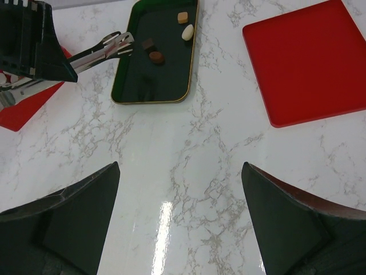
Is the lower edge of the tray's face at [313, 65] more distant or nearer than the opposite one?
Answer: nearer
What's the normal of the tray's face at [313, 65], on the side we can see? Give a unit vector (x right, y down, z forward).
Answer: (-0.26, -0.34, -0.90)
